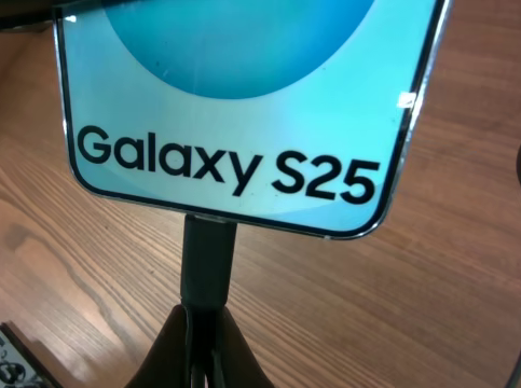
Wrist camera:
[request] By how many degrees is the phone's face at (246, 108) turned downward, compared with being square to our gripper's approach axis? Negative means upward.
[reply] -5
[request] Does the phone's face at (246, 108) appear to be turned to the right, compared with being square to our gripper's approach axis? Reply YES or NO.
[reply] NO
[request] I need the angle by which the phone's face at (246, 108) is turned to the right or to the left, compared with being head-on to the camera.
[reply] 7° to the left.
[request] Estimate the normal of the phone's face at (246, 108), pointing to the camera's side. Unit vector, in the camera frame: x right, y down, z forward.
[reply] (-0.09, 0.33, -0.94)
